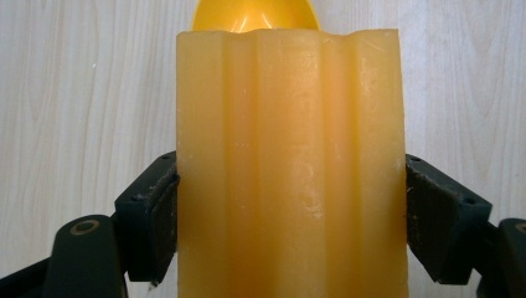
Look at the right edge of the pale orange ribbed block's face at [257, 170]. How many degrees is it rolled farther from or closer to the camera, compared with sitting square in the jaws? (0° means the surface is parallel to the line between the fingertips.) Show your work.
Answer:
Normal (right, down, forward): [-0.13, 0.02, -0.99]
Line between the fingertips: [1.00, 0.00, 0.00]
Result: Closer to the camera by 7 degrees.
